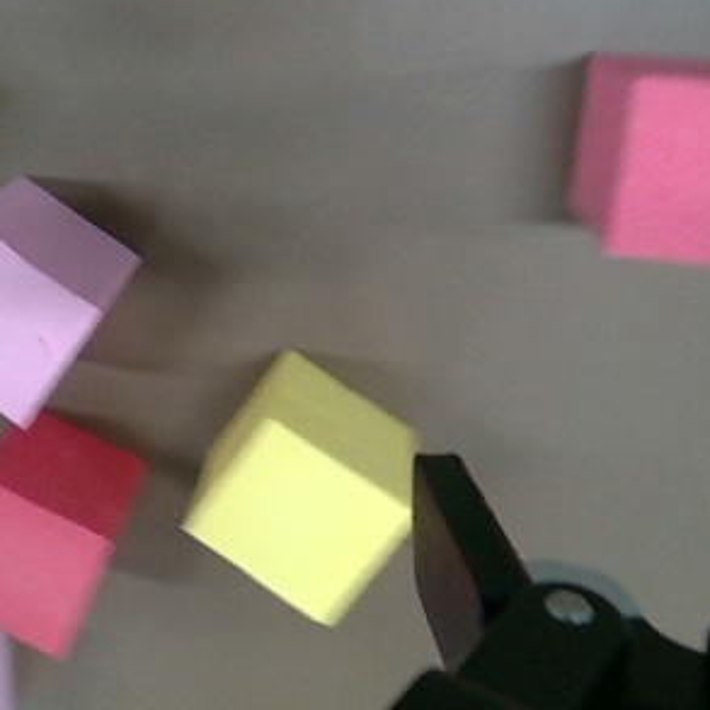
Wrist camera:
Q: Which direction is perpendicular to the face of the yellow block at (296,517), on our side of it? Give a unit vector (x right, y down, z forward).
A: (-0.06, 0.41, -0.91)
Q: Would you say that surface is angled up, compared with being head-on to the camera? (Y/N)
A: N
